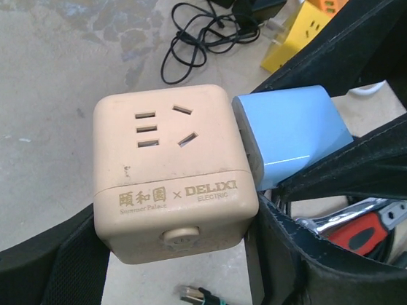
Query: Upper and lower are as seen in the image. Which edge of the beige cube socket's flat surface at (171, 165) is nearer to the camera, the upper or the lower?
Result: the lower edge
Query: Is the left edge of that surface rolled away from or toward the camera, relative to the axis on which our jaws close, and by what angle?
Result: 2° toward the camera
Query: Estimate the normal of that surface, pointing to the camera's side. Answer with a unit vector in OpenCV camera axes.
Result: (0.05, -0.48, -0.88)
